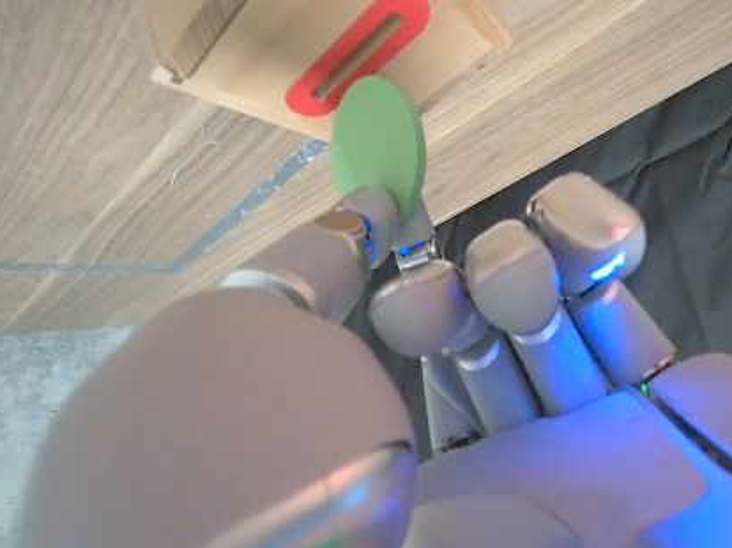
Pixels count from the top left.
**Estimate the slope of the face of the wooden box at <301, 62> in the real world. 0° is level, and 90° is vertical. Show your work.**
Normal (right, down, forward): x=0.16, y=0.97, z=-0.20
Up: x=0.22, y=0.94, z=-0.26
Result: 5°.

